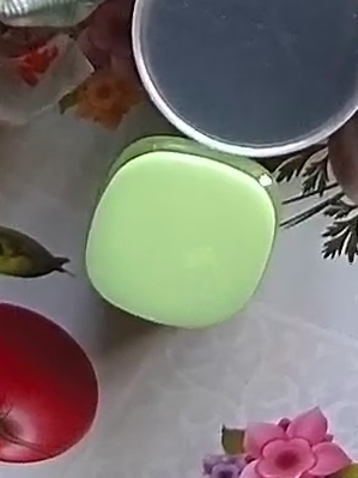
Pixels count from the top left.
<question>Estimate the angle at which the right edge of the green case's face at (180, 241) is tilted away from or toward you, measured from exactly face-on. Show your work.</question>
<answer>Normal (right, down, forward): x=-0.04, y=0.14, z=-0.99
Result: Toward by 2 degrees.</answer>
